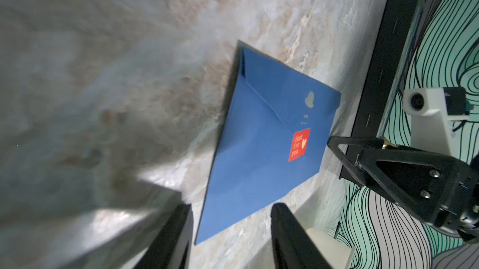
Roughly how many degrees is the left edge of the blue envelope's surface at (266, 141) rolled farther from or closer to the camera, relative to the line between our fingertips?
closer to the camera by 45 deg
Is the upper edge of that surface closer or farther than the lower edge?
closer
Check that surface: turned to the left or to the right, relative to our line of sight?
to the right
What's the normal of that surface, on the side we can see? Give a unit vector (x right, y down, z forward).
[0.73, 0.35, -0.58]
